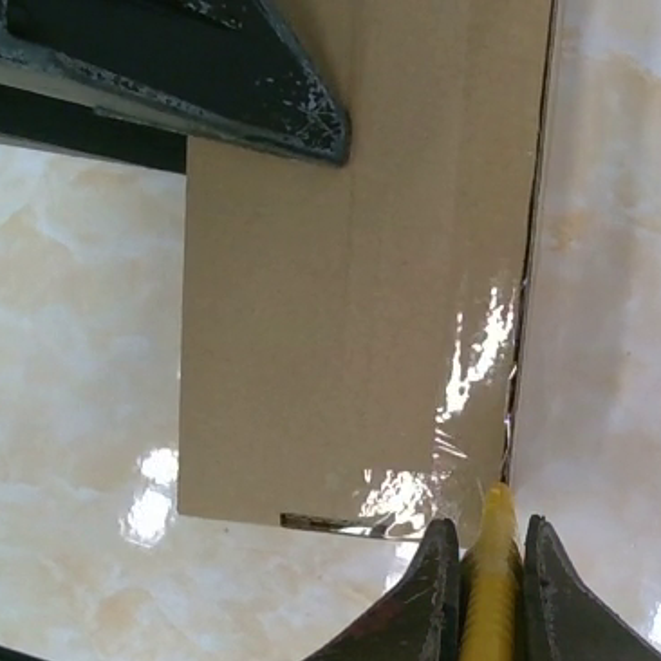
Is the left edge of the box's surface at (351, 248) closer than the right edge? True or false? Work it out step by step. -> Normal (right, down, forward): (-0.25, 0.09, -0.97)
Result: false
